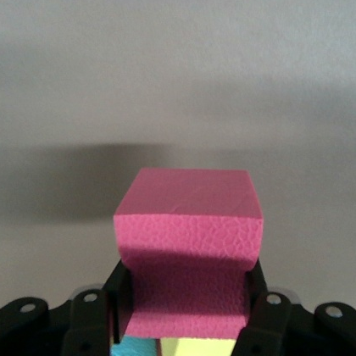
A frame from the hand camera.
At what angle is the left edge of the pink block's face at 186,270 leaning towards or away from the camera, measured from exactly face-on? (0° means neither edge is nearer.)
away from the camera by 7°
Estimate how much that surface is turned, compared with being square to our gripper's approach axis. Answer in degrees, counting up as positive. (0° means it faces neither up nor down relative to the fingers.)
-10
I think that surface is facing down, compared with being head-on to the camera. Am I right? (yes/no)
yes
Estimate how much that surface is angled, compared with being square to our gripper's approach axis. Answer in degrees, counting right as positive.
-2
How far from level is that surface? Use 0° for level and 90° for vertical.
15°
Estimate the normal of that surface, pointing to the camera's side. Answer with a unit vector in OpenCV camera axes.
(-0.13, 0.33, -0.94)
